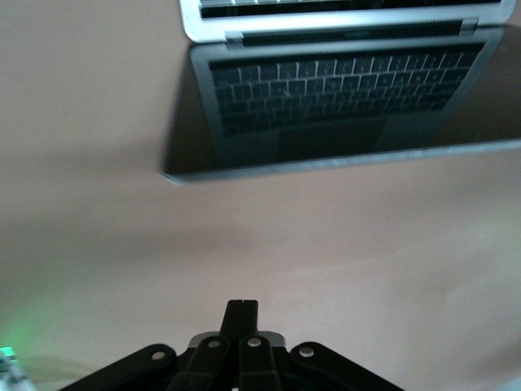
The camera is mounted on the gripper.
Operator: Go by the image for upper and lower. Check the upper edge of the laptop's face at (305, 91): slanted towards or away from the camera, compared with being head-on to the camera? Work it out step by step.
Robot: Normal (right, down, forward): (-0.01, -0.78, -0.62)
Result: Away from the camera
